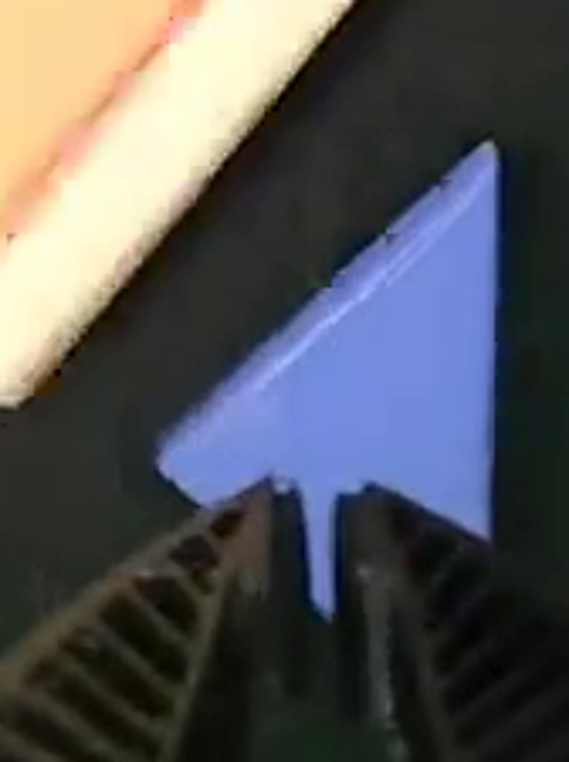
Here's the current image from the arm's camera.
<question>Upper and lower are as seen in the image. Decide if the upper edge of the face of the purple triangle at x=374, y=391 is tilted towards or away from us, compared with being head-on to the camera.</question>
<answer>towards us</answer>
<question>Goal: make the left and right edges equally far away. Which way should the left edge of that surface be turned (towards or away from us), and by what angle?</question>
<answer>turn it towards us by 5 deg</answer>
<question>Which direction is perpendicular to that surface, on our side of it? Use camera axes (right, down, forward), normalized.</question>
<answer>(-0.13, 0.41, -0.90)</answer>
